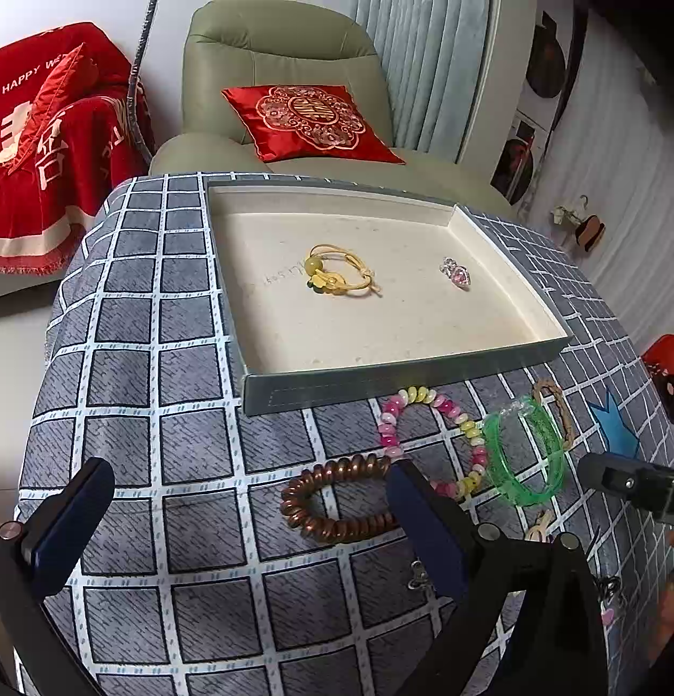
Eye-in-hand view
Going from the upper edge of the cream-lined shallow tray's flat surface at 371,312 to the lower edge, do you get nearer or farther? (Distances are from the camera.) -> Nearer.
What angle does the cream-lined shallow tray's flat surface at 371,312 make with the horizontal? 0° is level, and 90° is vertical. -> 1°.
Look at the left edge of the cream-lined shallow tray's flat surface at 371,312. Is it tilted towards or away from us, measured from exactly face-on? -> Towards.
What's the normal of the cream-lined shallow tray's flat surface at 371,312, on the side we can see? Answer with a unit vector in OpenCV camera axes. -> [0.27, -0.63, -0.73]
